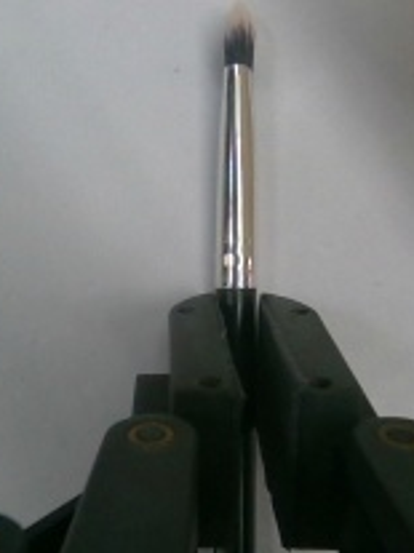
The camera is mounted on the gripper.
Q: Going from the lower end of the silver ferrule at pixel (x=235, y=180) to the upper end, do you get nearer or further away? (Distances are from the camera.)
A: Further away.
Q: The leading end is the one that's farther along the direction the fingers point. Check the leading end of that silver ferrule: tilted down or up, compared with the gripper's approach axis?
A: Up.
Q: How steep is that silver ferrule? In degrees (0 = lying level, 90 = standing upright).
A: 2°.
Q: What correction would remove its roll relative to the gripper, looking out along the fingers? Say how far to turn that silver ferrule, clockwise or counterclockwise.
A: 0°.
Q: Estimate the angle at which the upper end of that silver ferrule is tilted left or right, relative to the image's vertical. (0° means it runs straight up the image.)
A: 0°.
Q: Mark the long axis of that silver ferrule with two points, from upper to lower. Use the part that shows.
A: (x=235, y=65) and (x=235, y=287)
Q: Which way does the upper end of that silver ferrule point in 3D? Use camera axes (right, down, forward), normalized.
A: (0.00, -1.00, 0.08)
